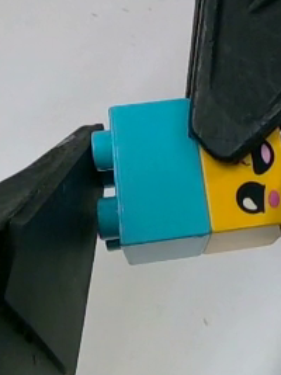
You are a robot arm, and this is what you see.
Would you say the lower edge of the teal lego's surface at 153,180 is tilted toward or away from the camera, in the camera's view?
toward
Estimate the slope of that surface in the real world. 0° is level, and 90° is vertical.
21 degrees
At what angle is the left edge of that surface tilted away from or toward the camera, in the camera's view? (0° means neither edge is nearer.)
2 degrees away
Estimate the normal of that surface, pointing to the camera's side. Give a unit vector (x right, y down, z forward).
[-0.05, -0.28, -0.96]
